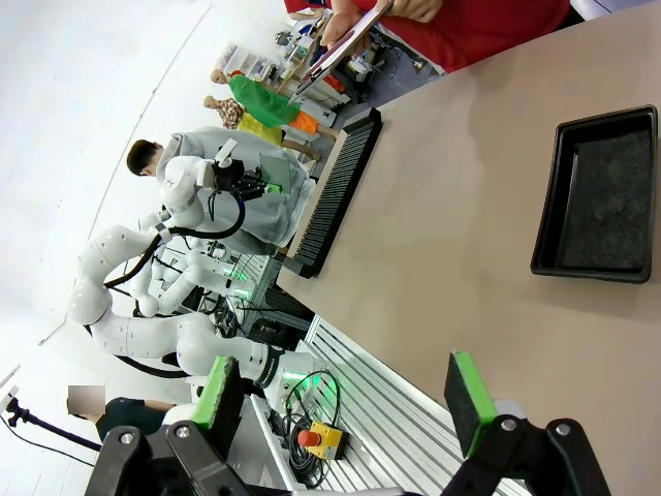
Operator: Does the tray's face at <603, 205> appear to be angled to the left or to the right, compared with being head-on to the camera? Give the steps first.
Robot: Normal (right, down, forward): [-0.86, -0.39, -0.33]
Result: to the left
